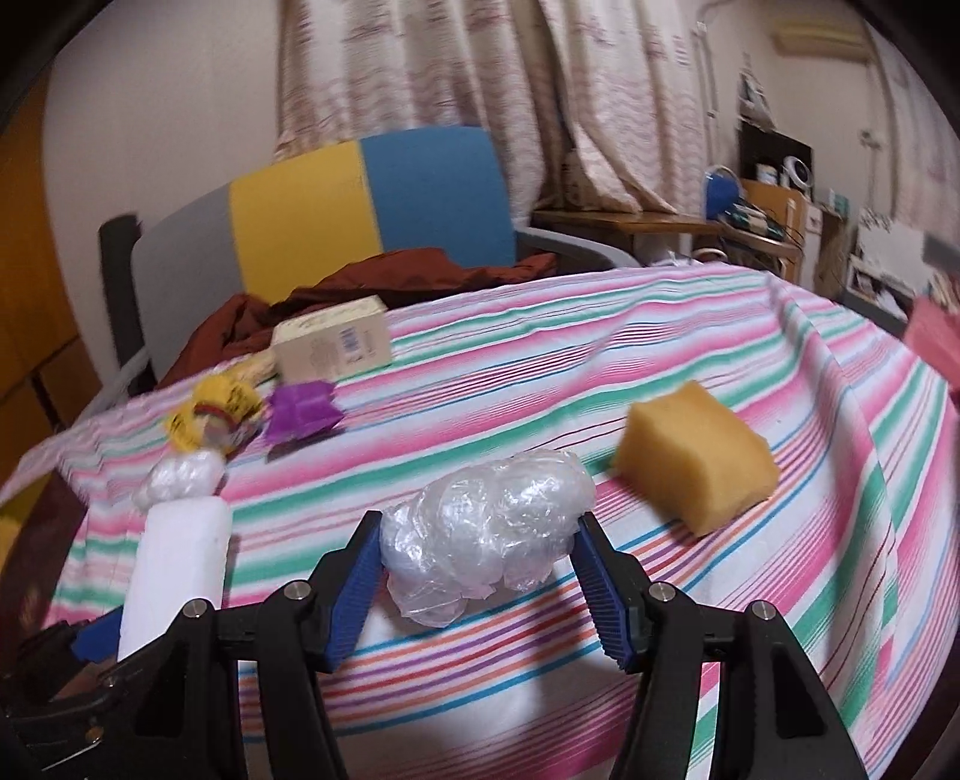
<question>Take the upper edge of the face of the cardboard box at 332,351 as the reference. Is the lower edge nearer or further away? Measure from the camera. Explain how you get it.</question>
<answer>Normal (right, down, forward): (0.44, 0.41, -0.80)
Result: Further away</answer>
